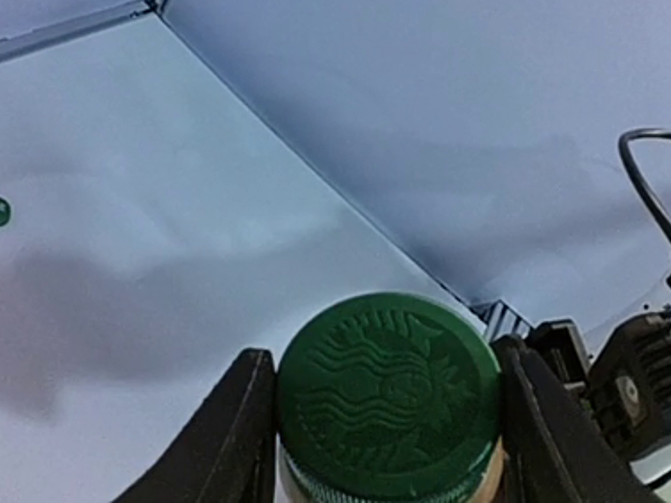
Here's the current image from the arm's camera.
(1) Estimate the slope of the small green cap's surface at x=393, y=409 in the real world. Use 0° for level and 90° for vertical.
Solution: 41 deg
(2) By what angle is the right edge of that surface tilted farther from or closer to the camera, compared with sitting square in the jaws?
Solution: closer to the camera by 1 deg
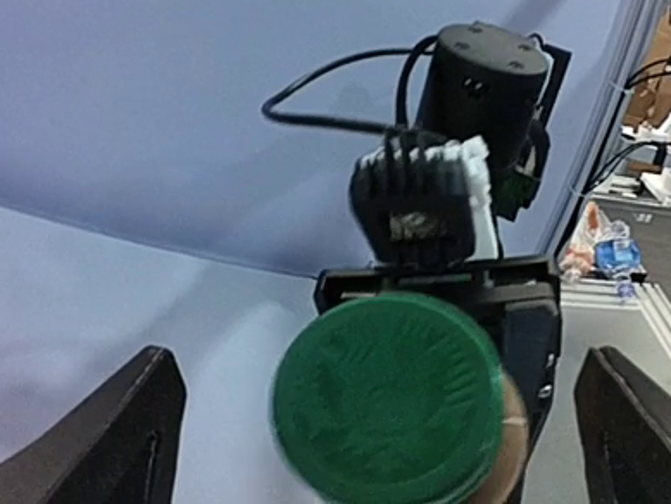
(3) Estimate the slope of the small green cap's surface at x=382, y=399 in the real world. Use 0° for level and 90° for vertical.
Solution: 45 deg
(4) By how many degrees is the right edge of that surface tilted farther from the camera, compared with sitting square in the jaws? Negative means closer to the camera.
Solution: -10
